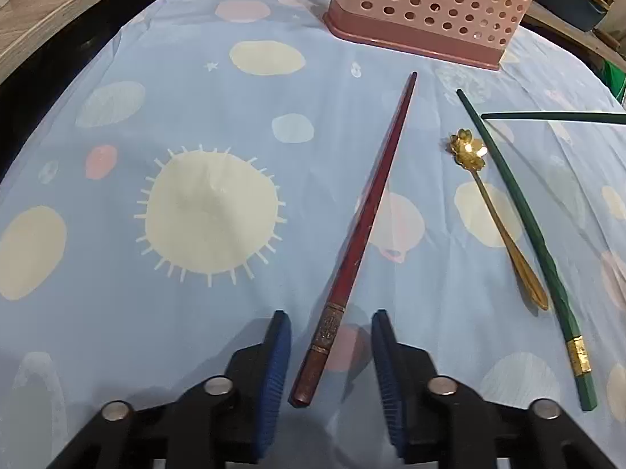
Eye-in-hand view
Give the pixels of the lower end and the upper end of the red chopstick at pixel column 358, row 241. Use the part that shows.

column 297, row 408 and column 413, row 71

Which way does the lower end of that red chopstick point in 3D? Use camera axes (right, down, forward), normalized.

[-0.34, 0.76, -0.56]

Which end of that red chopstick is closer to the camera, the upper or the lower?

lower

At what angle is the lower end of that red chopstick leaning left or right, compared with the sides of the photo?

19 degrees left

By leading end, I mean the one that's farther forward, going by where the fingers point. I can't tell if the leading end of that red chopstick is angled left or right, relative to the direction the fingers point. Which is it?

right

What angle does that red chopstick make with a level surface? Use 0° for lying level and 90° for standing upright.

0 degrees

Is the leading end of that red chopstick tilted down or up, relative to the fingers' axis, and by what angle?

37 degrees up

